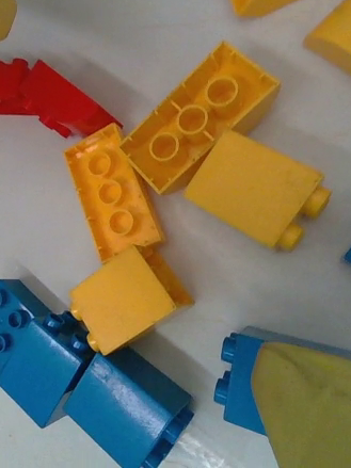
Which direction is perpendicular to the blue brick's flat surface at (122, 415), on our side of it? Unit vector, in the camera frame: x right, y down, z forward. (-0.24, -0.10, -0.97)
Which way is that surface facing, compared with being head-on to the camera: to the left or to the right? left
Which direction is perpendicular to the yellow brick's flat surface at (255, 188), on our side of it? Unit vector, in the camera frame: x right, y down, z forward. (-0.24, -0.07, -0.97)
